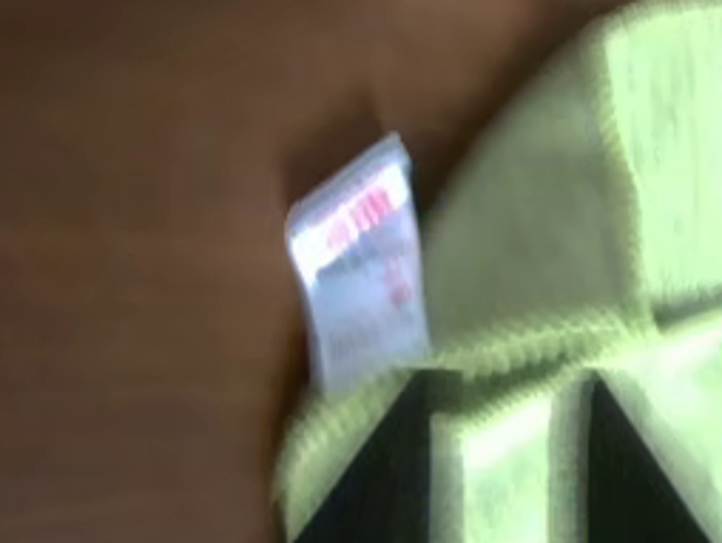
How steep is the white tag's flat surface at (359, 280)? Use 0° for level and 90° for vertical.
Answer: 10 degrees.
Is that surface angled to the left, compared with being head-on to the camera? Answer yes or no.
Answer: No.
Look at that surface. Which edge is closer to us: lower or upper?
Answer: Upper.
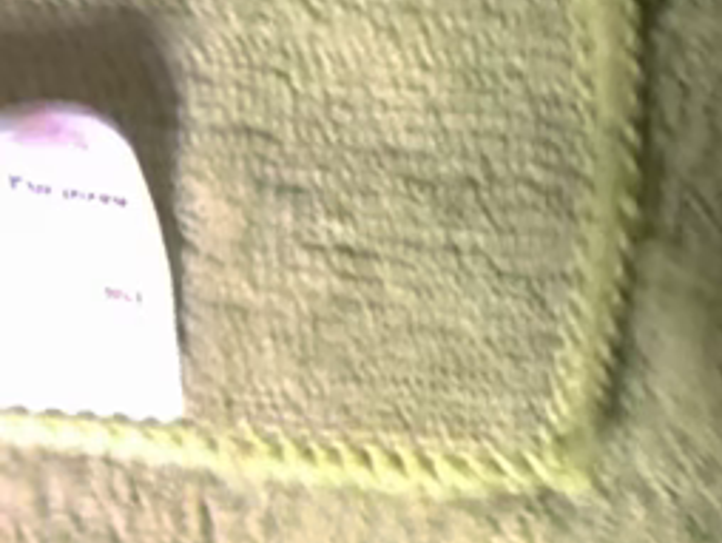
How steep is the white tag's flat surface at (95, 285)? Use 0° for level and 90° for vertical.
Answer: 2 degrees.
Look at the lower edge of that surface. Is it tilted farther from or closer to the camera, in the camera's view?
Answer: Farther.
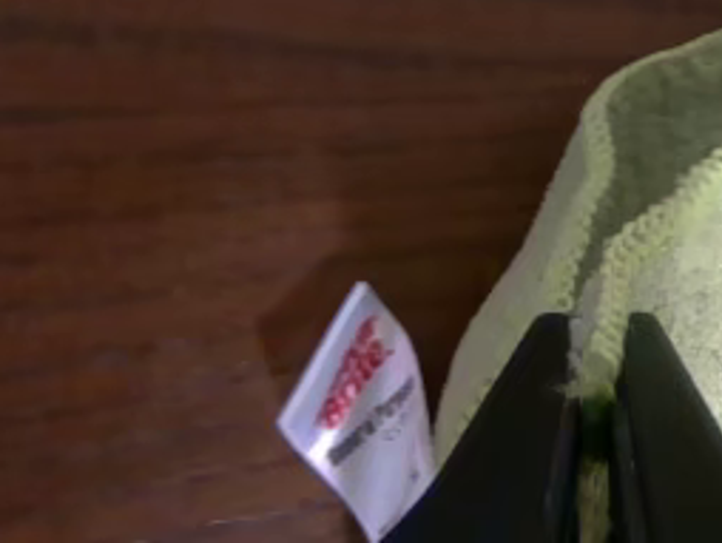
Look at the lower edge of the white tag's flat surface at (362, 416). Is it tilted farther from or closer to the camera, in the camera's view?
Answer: Farther.
